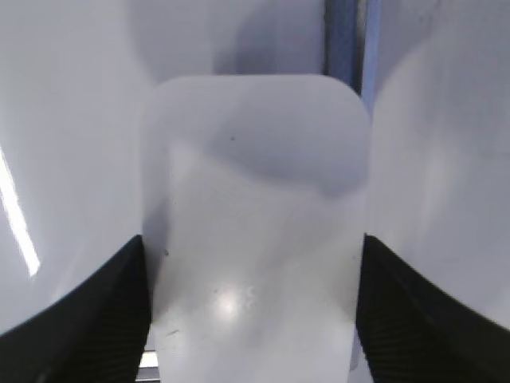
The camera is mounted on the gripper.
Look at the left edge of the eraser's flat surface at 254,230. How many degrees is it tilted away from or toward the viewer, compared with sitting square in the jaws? 1° away from the viewer
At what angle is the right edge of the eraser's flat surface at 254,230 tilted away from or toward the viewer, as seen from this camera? 0°
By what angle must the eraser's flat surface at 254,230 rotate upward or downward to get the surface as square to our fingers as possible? Turn it 9° downward
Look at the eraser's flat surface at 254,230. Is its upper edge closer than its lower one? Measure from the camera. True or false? True
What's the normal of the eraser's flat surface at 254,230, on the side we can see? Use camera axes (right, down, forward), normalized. x=0.00, y=0.30, z=-0.95
